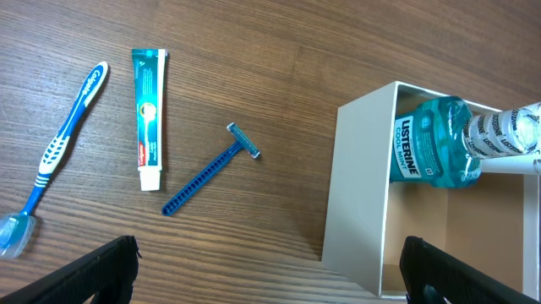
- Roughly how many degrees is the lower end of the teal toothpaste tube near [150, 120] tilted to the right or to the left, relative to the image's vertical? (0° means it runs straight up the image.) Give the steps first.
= Ends: lower [149, 190]; upper [150, 47]
Result: 0 degrees
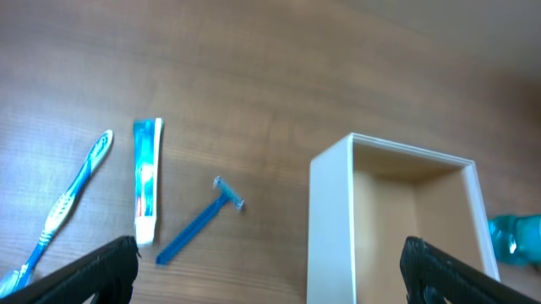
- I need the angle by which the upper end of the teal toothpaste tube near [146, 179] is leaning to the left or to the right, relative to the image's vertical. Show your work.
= Ends: upper [149, 117]; lower [143, 245]
Result: to the right by 3 degrees
